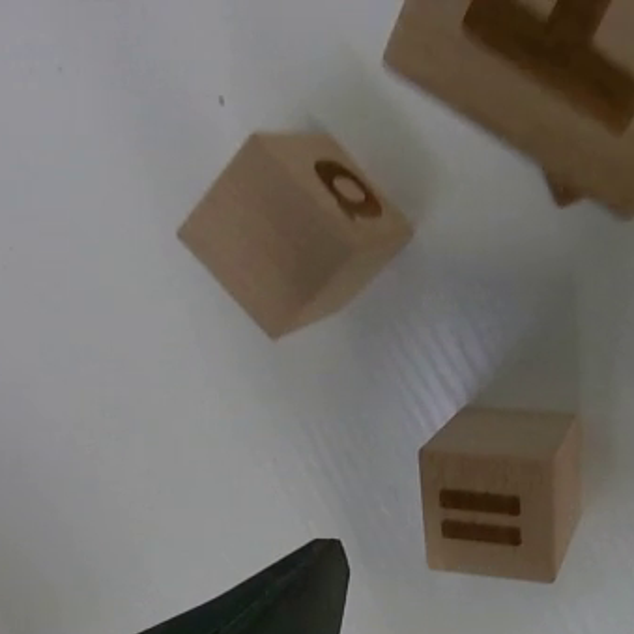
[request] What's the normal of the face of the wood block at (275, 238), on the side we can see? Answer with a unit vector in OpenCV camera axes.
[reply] x=-0.48, y=0.19, z=-0.86
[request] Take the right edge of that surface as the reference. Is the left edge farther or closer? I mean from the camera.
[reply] Farther
